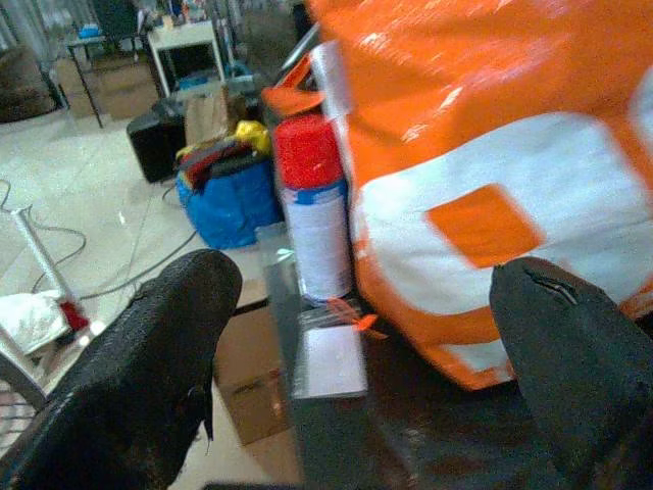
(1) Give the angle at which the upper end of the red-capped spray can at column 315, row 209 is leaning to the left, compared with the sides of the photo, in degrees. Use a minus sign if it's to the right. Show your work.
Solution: Ends: upper column 303, row 115; lower column 328, row 300
Result: 8
